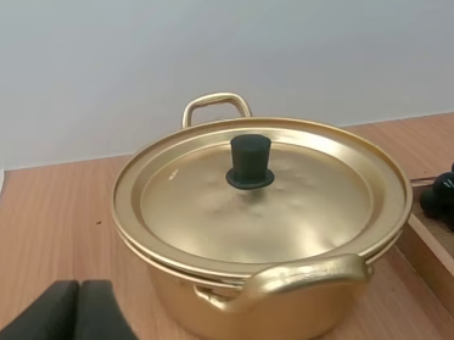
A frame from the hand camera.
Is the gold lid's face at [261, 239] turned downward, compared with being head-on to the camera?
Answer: Nope
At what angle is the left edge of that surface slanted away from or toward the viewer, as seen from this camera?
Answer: 1° away
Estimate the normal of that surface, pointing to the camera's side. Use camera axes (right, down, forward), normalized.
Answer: (-0.06, -0.86, -0.50)
